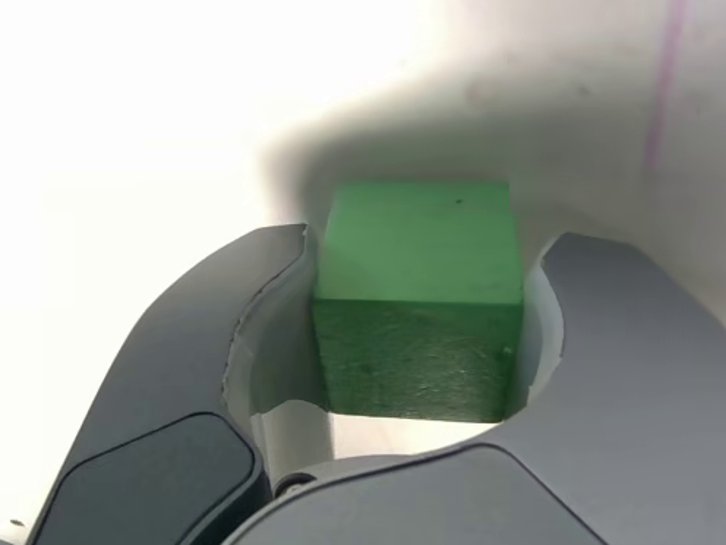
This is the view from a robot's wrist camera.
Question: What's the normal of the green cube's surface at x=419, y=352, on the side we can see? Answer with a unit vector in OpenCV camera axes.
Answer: (-0.12, 0.56, -0.82)

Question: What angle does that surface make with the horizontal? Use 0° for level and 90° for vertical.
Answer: 8 degrees

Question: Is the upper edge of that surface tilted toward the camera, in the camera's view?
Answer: yes

